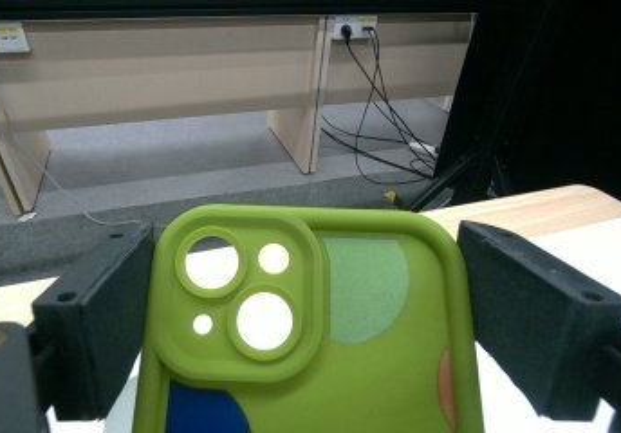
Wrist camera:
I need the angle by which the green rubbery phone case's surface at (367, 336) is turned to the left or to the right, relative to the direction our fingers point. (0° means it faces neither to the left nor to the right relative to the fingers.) 0 deg
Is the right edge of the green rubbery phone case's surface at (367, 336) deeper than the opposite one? yes
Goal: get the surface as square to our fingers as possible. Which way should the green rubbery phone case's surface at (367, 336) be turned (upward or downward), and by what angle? turn it 28 deg down
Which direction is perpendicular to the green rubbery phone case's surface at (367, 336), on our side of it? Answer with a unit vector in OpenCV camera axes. x=0.10, y=-0.18, z=-0.98
